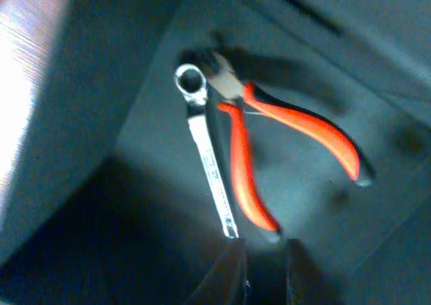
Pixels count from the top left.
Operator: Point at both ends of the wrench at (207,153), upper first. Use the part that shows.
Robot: (185,63) and (230,239)
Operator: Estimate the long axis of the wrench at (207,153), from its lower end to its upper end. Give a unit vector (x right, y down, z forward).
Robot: [-0.23, -0.92, -0.32]
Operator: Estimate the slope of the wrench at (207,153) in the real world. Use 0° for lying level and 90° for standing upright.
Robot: 2 degrees
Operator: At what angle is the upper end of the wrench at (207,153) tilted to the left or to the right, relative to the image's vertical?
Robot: left by 14 degrees
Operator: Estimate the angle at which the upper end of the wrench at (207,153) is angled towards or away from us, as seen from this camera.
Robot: towards by 20 degrees
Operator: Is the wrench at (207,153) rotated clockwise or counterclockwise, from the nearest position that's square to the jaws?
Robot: CCW
